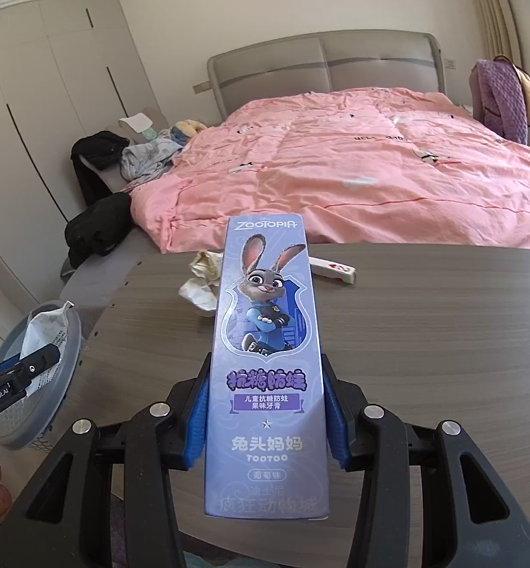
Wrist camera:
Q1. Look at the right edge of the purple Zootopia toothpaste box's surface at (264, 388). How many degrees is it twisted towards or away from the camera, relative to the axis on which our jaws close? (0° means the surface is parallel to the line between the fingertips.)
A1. 2° towards.

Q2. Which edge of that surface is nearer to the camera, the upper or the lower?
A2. Lower.

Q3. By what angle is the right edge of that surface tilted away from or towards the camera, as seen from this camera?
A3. 3° towards.

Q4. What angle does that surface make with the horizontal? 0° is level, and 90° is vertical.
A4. 14°.

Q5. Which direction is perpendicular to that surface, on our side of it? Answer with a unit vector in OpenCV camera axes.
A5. [-0.04, -0.61, -0.79]

